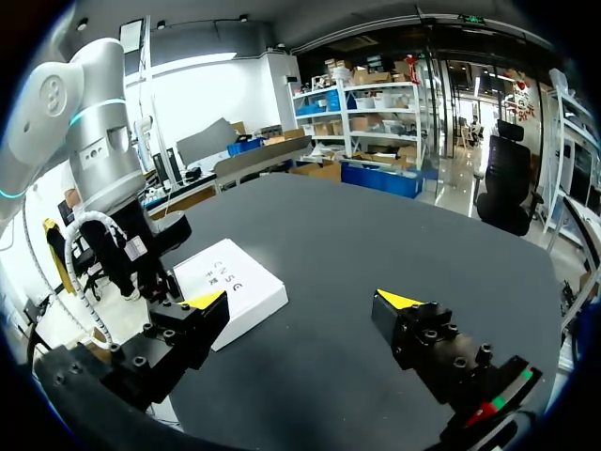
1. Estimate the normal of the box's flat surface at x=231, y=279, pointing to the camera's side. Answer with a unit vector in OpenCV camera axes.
[-0.14, -0.85, -0.51]
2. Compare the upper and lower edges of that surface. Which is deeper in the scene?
upper
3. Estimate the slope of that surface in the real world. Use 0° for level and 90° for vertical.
1°
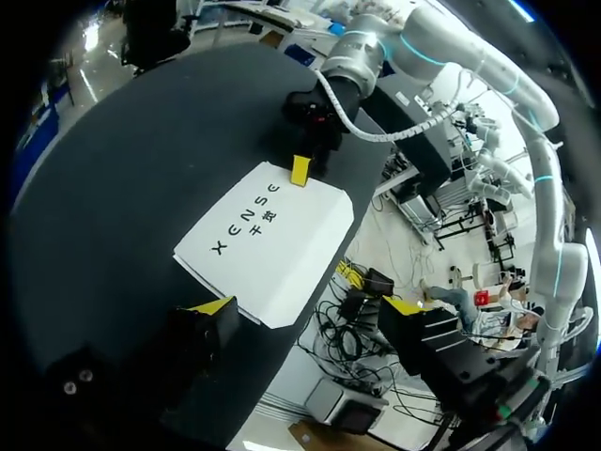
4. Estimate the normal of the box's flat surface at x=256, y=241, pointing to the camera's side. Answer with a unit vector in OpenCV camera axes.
[-0.01, -0.60, -0.80]
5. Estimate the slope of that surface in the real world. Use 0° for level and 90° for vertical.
30°
